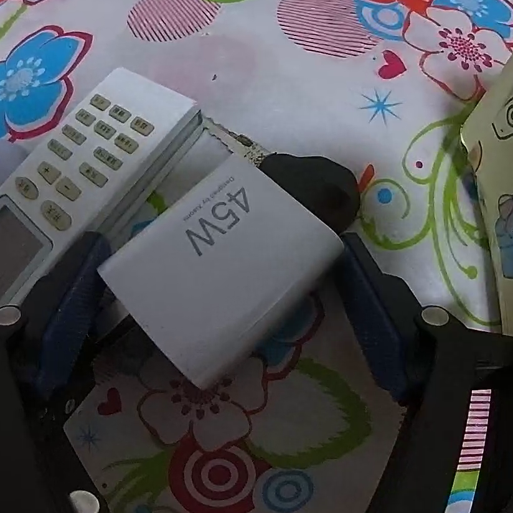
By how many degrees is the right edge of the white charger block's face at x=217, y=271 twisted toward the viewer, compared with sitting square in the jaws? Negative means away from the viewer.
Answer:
5
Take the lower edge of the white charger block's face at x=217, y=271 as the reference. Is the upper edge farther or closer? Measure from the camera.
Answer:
Farther
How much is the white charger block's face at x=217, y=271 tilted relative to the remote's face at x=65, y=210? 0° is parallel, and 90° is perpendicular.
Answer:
4 degrees
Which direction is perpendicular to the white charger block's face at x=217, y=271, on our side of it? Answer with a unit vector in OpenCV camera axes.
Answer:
(0.00, -0.25, -0.97)
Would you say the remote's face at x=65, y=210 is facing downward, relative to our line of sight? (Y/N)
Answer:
N
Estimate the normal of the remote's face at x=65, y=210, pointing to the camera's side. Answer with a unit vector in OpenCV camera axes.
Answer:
(-0.04, -0.29, -0.96)
